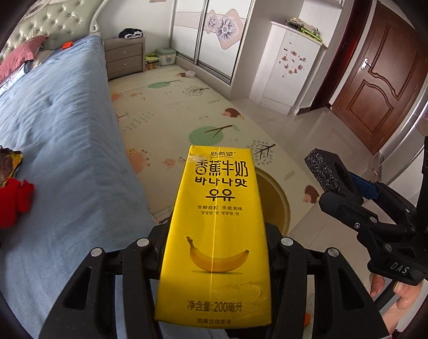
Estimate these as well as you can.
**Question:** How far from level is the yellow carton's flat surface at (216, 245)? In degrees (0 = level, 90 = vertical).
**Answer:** 16 degrees

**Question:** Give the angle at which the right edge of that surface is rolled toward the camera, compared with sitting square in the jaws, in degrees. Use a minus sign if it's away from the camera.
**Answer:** -1

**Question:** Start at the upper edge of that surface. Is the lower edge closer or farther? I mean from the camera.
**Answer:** closer

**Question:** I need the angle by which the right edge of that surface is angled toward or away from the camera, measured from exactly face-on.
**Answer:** 2 degrees away

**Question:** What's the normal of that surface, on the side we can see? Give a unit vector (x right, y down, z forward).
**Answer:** x=0.03, y=-0.76, z=-0.65

